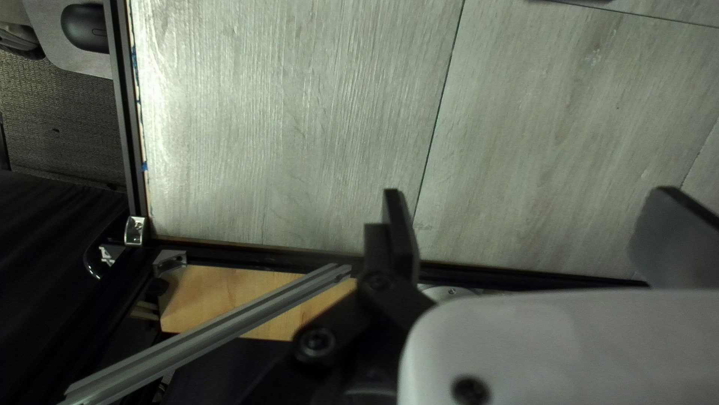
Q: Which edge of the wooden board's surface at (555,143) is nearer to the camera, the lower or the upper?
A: the upper edge
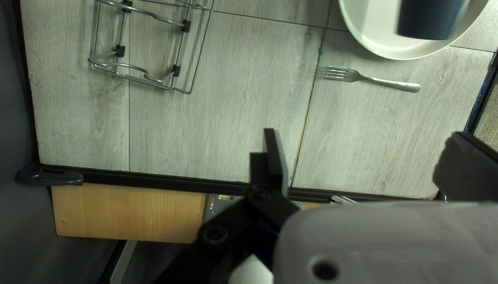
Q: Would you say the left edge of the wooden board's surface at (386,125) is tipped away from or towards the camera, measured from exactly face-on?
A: towards the camera
